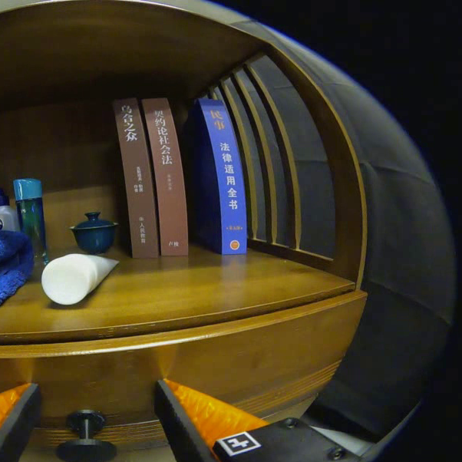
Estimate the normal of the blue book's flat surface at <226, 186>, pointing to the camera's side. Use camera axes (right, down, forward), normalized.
(0.35, 0.04, -0.94)
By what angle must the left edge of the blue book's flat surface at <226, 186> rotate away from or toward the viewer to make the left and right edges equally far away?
Turn it 20 degrees away from the viewer.
